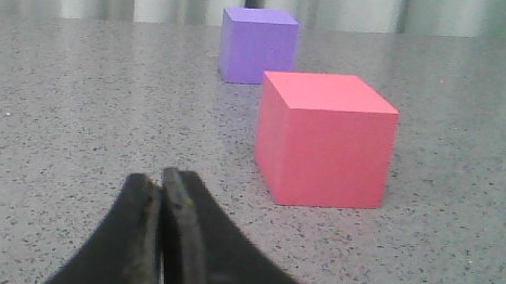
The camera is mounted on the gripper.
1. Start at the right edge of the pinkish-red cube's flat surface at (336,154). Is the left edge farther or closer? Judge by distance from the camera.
closer
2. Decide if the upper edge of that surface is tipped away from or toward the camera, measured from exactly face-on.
toward
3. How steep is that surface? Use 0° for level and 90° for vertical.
89°
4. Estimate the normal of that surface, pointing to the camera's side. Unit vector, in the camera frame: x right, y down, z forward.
[0.17, 0.46, -0.87]
